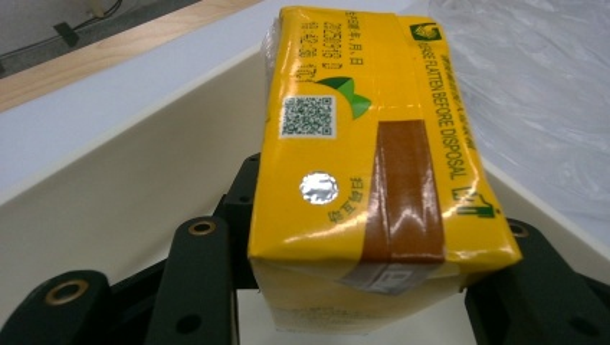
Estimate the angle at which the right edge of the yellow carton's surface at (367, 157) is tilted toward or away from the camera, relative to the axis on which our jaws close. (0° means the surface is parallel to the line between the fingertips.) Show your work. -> Normal (right, down, forward): (0.03, -0.45, -0.89)
Line between the fingertips: (1.00, 0.01, 0.00)
Result: 2 degrees away
